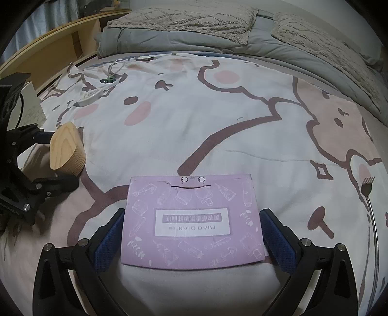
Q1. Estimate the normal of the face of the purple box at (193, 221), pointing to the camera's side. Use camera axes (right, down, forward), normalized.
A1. (0.00, -0.62, -0.78)

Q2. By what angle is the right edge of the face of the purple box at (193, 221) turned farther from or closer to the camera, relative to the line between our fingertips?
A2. 0°

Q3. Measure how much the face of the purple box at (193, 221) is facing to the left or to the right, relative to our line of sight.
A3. 0°

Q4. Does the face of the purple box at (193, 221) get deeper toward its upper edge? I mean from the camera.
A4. Yes

